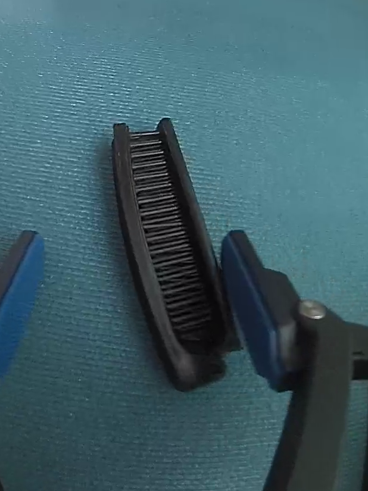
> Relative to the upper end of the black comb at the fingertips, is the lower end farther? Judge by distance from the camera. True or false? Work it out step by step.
Ends: lower (204, 386); upper (136, 119)
Axis, upper to lower (right, down, forward): (0.26, 0.93, -0.26)
Result: False.
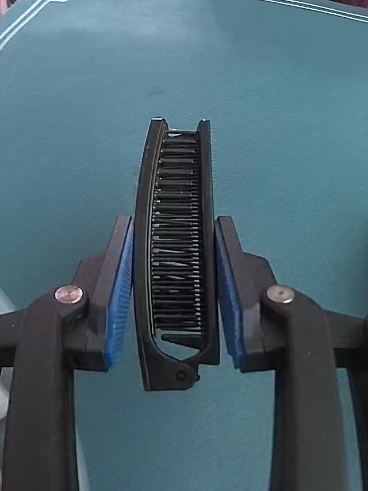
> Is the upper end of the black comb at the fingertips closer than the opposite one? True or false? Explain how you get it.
Ends: upper (172, 118); lower (178, 390)
Axis, lower to upper (right, down, forward): (-0.03, -0.96, 0.29)
Result: False.
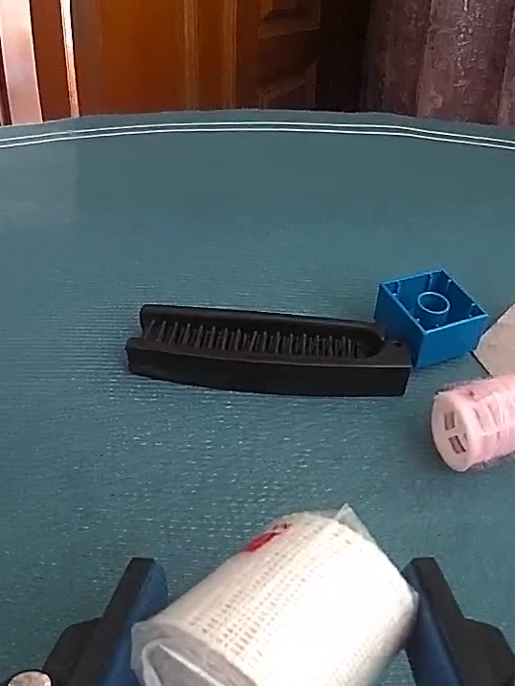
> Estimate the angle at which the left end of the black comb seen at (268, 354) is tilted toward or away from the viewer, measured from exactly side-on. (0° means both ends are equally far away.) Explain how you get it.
Ends: left (127, 340); right (410, 371)
Axis, right to left (right, down, forward): (-0.99, -0.11, 0.09)
Result: 4° away from the viewer.
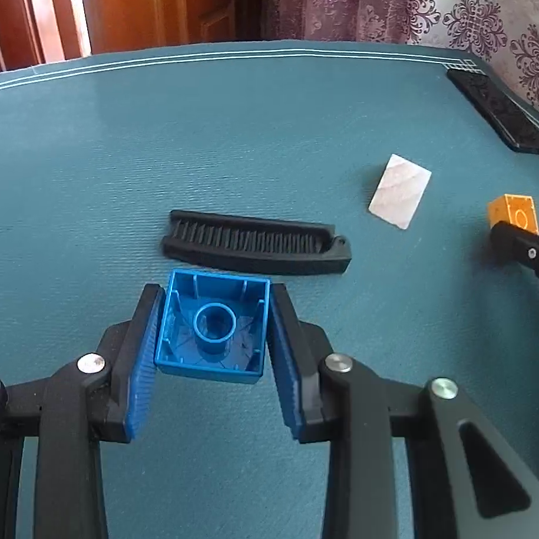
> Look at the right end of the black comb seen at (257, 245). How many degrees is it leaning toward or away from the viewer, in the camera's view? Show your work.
Ends: right (350, 259); left (163, 230)
Axis, left to right (right, down, forward): (0.99, 0.15, 0.04)
Result: 0°.
